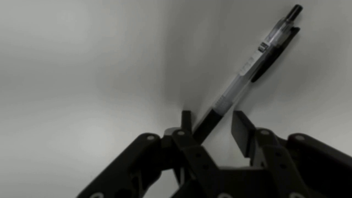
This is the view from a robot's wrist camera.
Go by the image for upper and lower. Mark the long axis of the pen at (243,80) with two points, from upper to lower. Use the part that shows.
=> (304,8) and (194,139)
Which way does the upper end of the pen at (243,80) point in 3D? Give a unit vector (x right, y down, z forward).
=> [0.57, -0.77, -0.30]
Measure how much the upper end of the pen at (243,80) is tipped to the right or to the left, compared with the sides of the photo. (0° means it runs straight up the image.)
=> 40 deg to the right.
